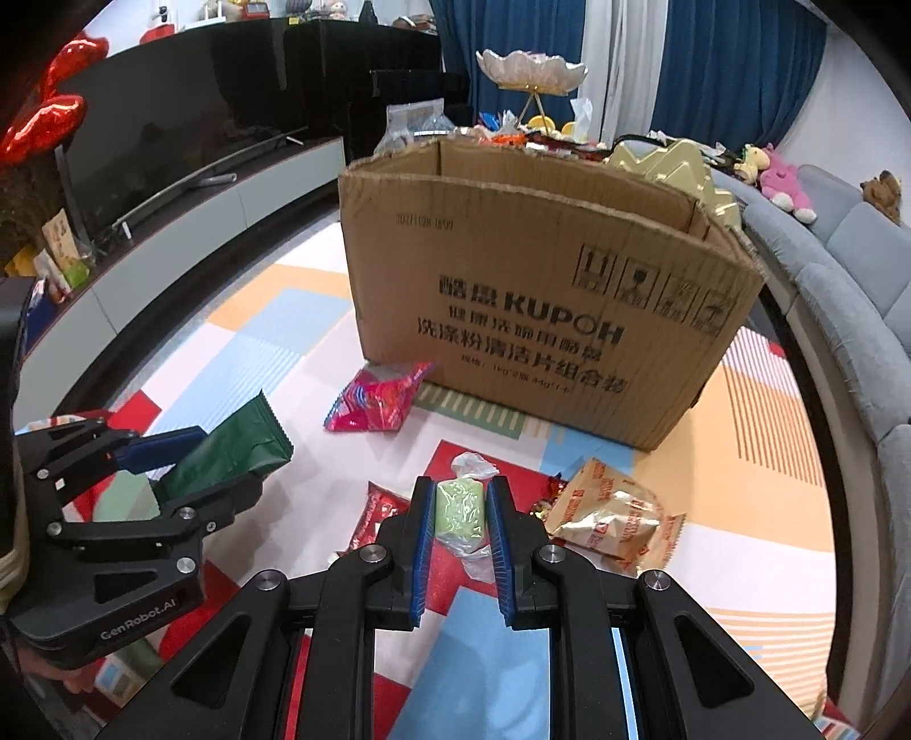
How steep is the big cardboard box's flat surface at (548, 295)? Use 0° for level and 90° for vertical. 90°
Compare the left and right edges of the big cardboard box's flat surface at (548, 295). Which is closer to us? right
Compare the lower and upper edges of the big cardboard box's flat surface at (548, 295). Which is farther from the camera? lower
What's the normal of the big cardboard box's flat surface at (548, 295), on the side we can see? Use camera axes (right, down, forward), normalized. x=-0.38, y=0.66, z=-0.65
